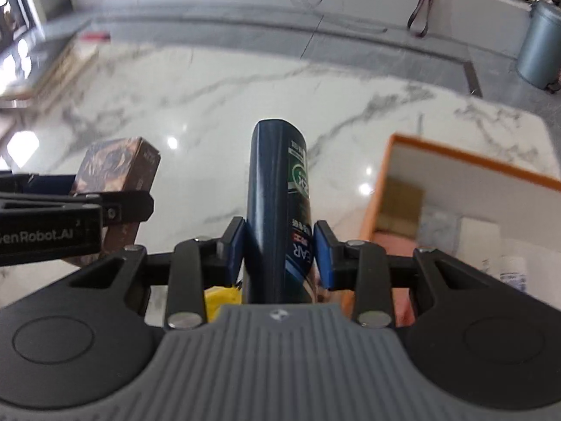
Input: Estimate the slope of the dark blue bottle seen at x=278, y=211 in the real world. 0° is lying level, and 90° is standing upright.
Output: 13 degrees
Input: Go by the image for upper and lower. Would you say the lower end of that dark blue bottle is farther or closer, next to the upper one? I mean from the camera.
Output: Closer
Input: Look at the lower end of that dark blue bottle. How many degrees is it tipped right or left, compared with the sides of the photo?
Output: 0 degrees
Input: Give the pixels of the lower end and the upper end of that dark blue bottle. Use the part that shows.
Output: x=279, y=303 and x=277, y=118
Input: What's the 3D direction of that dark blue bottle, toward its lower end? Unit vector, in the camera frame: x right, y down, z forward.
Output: [0.01, 0.94, -0.34]
